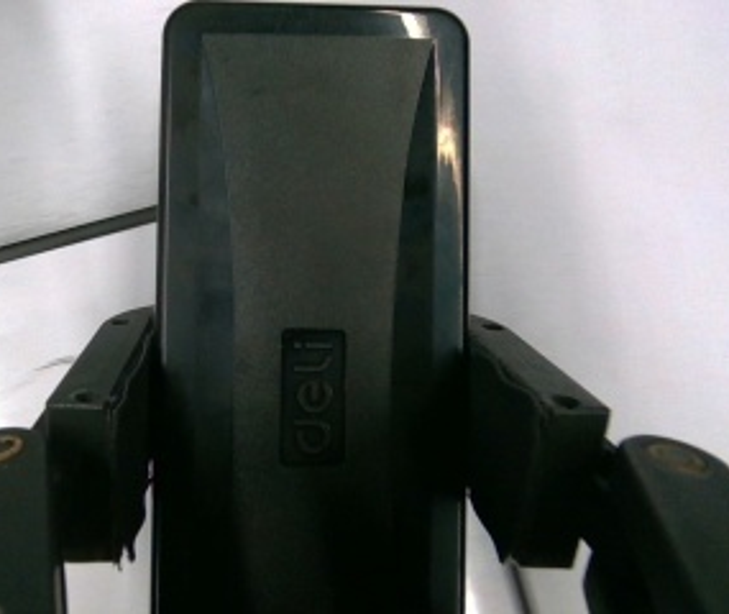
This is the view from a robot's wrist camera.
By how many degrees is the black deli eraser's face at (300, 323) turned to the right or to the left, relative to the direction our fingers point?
0 deg
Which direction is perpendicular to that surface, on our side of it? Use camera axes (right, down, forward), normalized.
x=0.21, y=-0.01, z=-0.98
